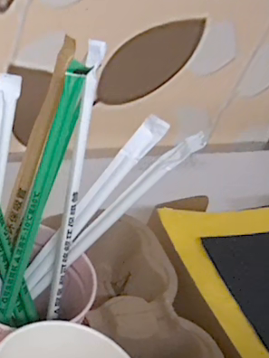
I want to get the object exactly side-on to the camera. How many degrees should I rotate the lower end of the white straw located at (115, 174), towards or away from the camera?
Turn it 9° towards the camera
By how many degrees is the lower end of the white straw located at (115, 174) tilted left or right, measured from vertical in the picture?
39° left
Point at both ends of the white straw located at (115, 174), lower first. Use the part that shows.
(72, 227) and (161, 118)
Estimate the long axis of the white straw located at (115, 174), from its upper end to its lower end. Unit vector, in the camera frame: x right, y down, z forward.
(-0.65, 0.75, 0.15)
